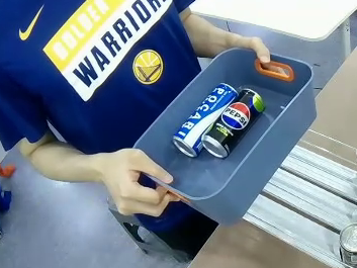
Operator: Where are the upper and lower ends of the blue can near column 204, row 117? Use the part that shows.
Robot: column 229, row 85 and column 179, row 150
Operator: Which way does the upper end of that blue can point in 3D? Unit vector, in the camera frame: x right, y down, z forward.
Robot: (0.58, -0.78, 0.24)
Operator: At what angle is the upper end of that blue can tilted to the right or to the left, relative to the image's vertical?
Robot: 37 degrees right
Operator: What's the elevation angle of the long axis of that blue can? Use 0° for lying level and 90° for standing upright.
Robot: 5 degrees
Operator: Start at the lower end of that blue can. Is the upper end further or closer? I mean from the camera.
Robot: further
